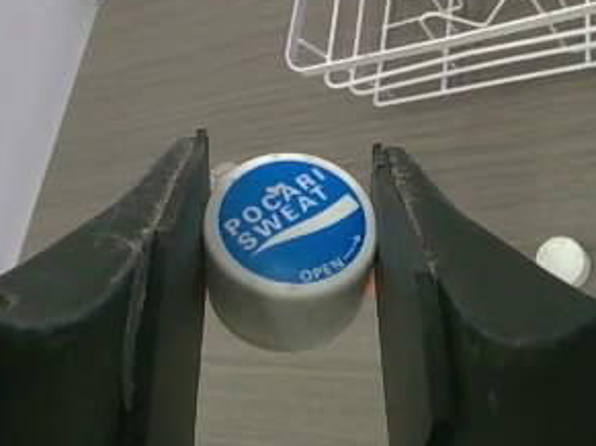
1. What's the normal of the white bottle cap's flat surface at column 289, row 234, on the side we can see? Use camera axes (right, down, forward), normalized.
(0.11, -0.58, -0.80)
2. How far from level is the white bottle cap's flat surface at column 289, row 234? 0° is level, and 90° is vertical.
45°
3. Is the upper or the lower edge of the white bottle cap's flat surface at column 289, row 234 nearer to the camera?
lower
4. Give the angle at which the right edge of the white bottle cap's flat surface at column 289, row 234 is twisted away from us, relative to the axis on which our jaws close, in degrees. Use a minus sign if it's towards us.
7
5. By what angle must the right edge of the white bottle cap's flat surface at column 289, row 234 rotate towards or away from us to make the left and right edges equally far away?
turn it 7° towards us
